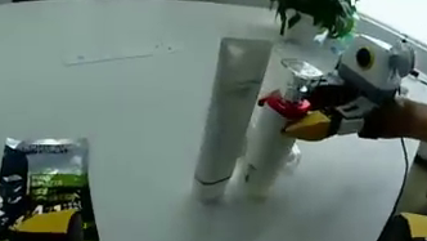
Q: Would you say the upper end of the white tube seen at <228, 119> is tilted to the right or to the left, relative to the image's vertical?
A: Right.
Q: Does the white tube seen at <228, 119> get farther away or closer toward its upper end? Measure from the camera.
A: Closer.
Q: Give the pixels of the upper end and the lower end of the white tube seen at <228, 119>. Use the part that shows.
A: <252, 36> and <204, 202>
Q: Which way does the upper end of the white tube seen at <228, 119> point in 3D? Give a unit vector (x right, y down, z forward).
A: [0.21, -0.83, -0.51]
